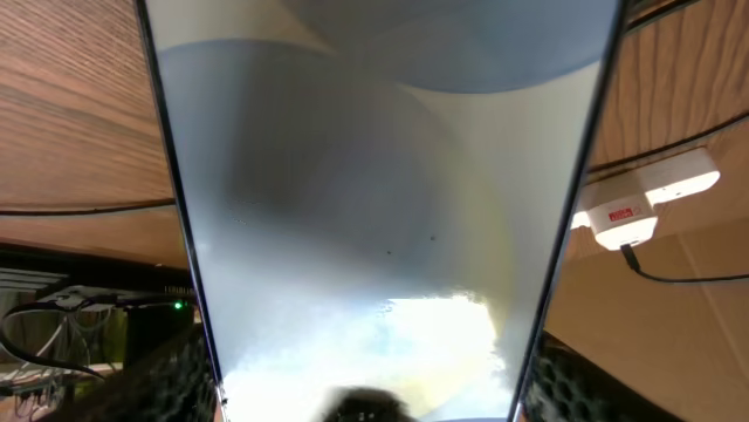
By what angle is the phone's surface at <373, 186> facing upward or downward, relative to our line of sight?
22° downward
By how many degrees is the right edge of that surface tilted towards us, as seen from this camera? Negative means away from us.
2
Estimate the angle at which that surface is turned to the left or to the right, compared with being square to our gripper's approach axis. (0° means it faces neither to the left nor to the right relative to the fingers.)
1° to the left
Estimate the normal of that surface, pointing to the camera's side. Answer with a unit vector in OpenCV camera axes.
(-0.03, 0.44, -0.90)
